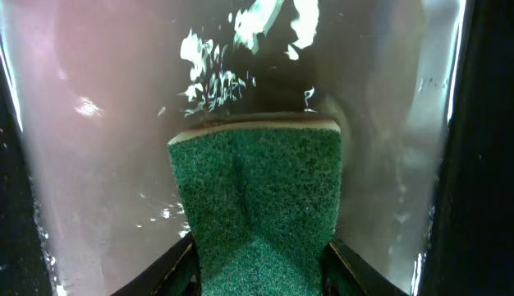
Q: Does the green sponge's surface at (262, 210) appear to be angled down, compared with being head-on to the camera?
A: yes
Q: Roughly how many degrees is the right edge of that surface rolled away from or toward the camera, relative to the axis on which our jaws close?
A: toward the camera by 4°
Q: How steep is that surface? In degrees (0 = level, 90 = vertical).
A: 4°
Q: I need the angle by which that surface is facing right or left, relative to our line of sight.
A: left by 5°
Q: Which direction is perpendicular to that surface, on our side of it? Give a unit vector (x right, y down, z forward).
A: x=-0.09, y=0.23, z=-0.97
